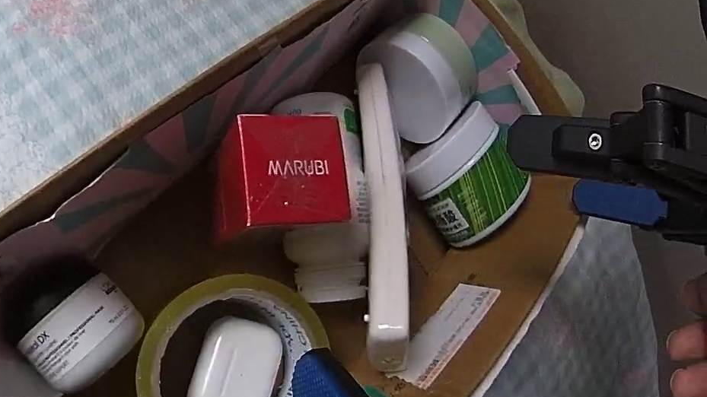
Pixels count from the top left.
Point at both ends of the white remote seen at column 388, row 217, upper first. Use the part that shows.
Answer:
column 369, row 63 and column 386, row 372
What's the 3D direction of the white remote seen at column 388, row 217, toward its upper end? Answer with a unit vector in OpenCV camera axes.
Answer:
(-0.04, -0.92, 0.39)
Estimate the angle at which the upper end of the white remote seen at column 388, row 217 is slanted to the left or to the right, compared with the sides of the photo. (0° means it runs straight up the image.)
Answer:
Left by 3 degrees.
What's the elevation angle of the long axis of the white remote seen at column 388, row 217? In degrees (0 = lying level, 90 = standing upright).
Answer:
10 degrees.
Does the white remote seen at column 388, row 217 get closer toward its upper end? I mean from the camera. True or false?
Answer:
False.
